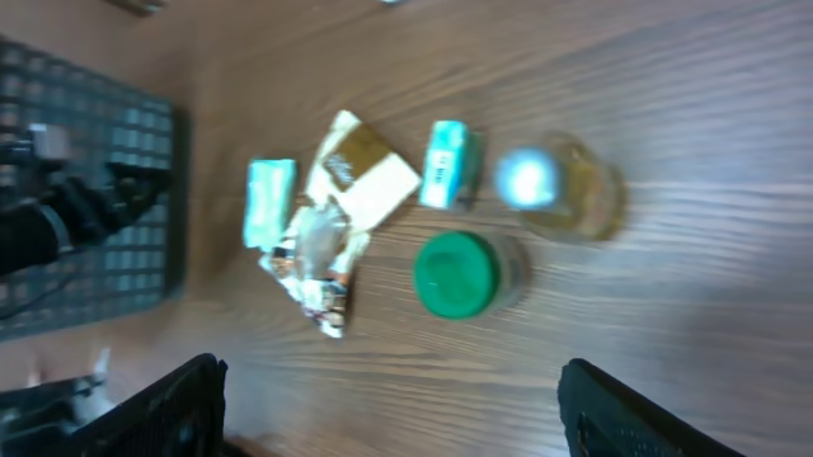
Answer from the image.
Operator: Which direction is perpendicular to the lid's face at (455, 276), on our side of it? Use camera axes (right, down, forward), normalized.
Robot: x=-0.58, y=-0.05, z=-0.81
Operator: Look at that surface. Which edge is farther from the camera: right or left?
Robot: left
